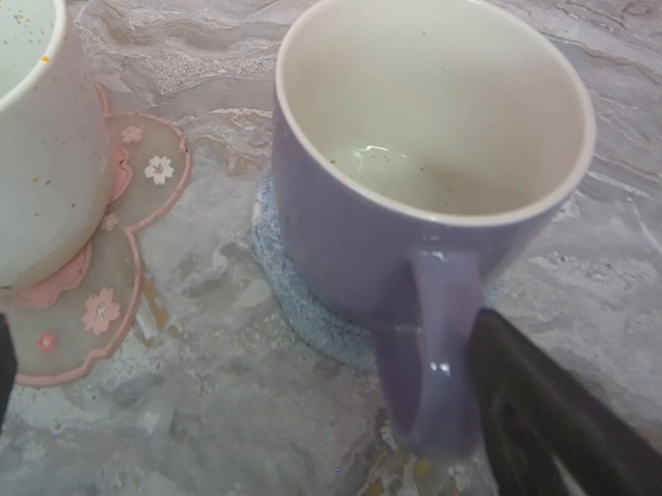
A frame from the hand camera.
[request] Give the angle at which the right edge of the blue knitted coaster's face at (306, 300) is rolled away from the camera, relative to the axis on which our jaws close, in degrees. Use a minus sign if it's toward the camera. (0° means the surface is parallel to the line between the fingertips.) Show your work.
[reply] Normal (right, down, forward): [0.05, -0.43, -0.90]
Line between the fingertips: [0.98, -0.02, 0.19]
Result: -6
